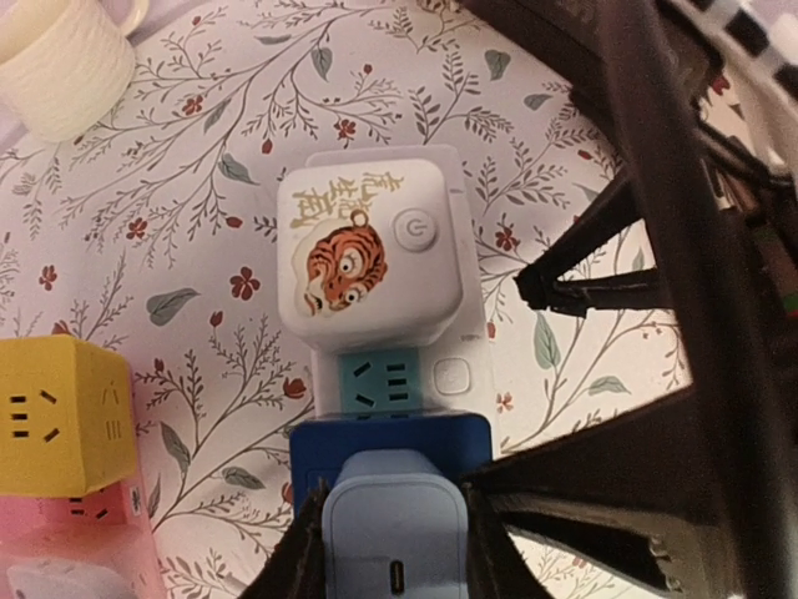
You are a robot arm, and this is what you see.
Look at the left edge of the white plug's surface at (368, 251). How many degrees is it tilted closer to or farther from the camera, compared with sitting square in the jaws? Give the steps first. Normal (right, down, forward): (0.06, -0.21, -0.98)
Line between the fingertips: (1.00, 0.00, 0.00)
Result: 3 degrees closer
